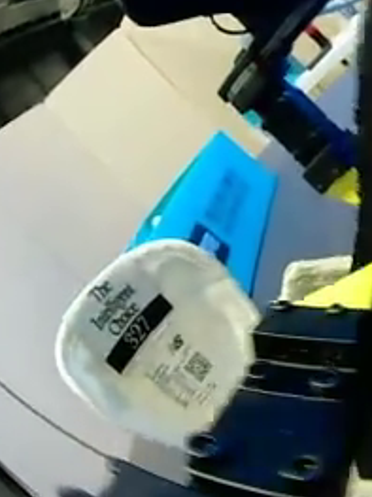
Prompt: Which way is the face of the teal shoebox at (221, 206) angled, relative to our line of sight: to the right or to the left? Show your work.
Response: Normal (right, down, forward): (0.49, -0.52, -0.70)
Result: To the right.

